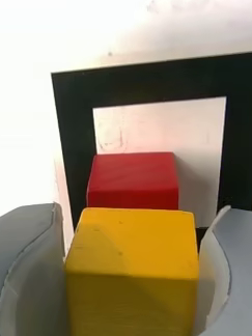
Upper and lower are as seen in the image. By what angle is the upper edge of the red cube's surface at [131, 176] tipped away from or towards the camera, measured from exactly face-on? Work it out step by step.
Normal (right, down, forward): x=-0.04, y=-0.89, z=-0.46
Result: 61 degrees away.
